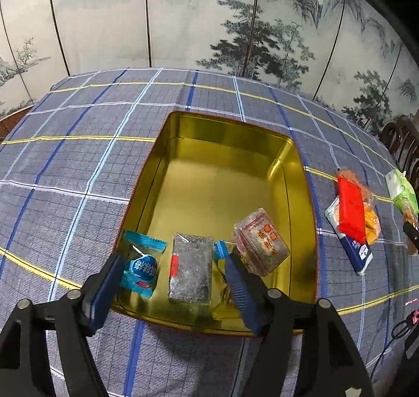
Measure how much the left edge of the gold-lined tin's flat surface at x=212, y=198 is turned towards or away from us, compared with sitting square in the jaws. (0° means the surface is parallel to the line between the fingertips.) 1° away from us
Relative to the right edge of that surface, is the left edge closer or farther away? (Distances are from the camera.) closer
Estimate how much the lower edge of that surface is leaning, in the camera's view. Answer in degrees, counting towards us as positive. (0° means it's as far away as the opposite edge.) 32
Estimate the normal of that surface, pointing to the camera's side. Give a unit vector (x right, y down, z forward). x=0.16, y=-0.53, z=-0.83
